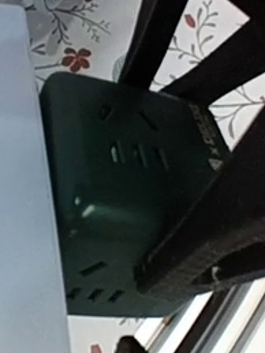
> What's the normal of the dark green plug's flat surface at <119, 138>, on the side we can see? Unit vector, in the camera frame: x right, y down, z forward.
x=0.39, y=-0.62, z=-0.68
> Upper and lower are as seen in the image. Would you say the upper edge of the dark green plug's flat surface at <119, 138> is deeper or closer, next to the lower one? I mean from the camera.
Deeper
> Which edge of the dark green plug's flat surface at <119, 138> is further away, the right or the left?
The right edge
